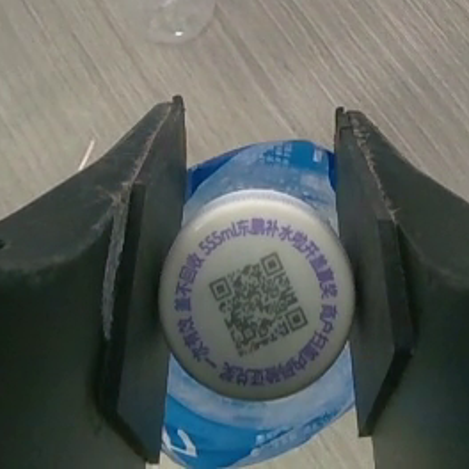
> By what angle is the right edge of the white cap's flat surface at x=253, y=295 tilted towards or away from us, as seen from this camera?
towards us by 3°
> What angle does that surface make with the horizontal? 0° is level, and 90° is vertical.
9°
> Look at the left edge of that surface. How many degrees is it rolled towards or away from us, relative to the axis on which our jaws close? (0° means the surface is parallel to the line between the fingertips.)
away from us by 1°
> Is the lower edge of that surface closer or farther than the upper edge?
farther
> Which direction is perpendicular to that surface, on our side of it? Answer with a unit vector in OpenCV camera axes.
[-0.07, 0.13, -0.99]
